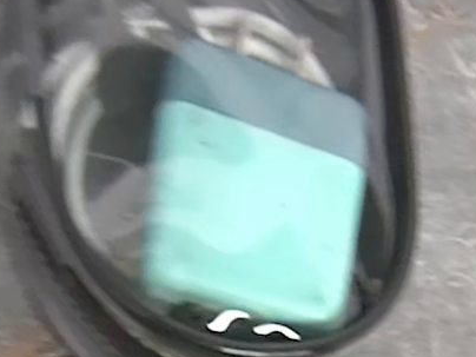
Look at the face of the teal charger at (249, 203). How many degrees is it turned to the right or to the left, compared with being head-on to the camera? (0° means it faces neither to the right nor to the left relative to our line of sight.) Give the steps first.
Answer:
Normal (right, down, forward): [0.24, -0.45, -0.86]
Result: right by 16 deg
